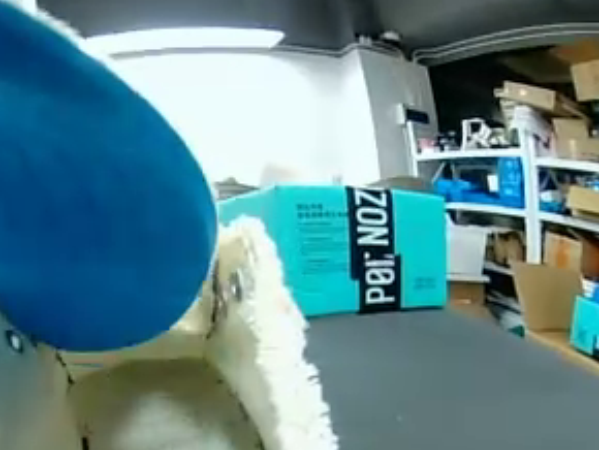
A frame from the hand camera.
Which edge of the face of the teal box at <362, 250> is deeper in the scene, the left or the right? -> The right edge.
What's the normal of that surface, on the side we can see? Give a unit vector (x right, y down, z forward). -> (0.43, -0.01, -0.90)
